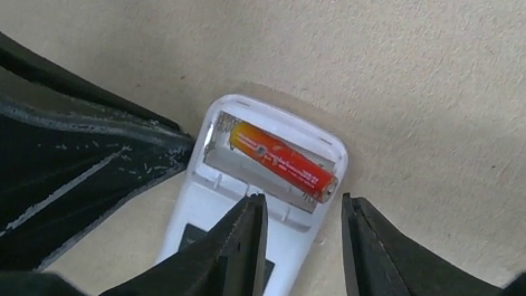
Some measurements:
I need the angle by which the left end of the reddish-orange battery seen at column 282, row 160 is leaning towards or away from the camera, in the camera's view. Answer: Away from the camera by 8°
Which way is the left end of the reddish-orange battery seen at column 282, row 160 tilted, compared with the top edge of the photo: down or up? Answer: Up
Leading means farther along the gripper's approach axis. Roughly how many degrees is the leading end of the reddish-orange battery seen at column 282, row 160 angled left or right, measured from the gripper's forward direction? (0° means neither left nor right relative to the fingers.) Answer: Left by 62°
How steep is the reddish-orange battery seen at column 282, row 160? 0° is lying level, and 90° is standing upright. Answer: 3°
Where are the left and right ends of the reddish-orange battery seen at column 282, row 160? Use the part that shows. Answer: column 231, row 129 and column 333, row 191
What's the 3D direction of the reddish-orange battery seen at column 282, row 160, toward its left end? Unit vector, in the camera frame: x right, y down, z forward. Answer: [-0.84, -0.52, 0.18]
